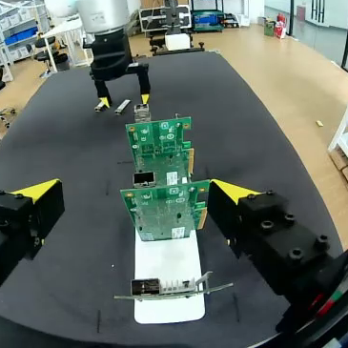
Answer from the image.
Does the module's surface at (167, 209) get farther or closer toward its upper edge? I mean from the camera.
Closer.
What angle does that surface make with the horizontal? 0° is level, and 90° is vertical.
89°.
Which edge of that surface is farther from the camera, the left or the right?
Right.
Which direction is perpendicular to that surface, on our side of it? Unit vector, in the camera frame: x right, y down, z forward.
(0.12, 0.79, -0.60)
